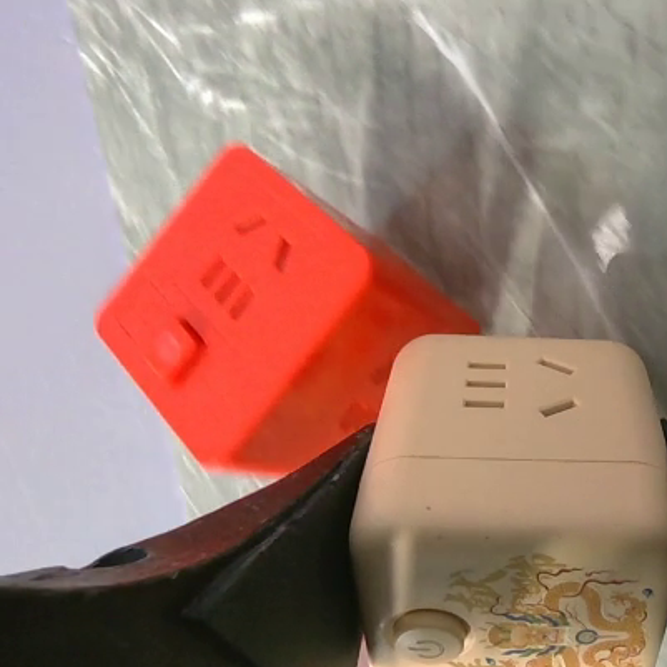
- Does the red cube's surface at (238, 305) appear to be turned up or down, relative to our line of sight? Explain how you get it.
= Normal (right, down, forward): [-0.58, -0.25, -0.78]
Result: up
